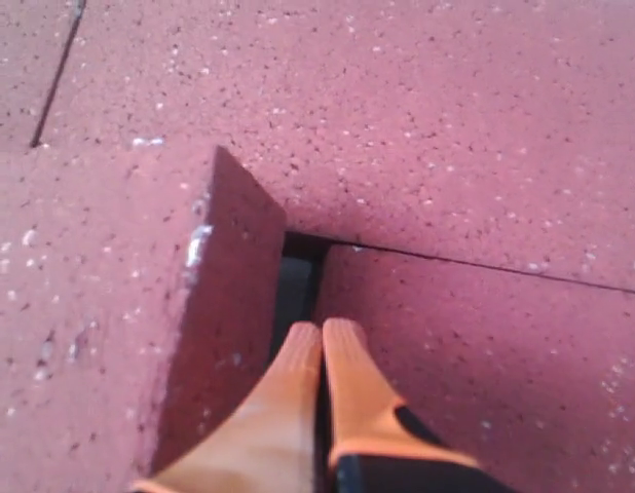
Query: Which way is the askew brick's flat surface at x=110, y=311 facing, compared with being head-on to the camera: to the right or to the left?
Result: Left
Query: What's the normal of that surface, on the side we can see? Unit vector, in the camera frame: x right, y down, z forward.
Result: x=-0.11, y=-0.22, z=-0.97
